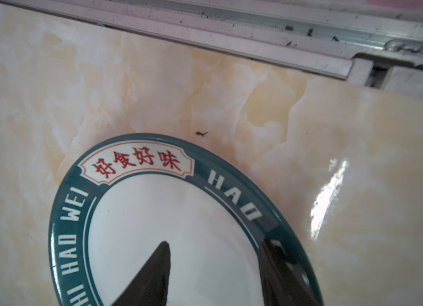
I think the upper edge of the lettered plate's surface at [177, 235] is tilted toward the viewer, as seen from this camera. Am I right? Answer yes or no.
Yes.

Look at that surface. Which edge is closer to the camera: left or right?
Right.

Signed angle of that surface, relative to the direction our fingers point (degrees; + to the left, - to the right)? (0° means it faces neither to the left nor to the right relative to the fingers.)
20

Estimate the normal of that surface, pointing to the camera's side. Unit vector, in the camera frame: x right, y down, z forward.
x=-0.33, y=0.12, z=-0.94

